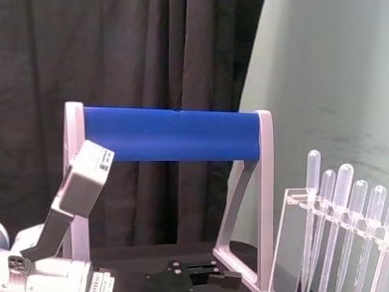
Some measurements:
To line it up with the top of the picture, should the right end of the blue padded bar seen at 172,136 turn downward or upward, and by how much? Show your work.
Ends: right 260,140; left 84,132
Result: turn it up by 3 degrees

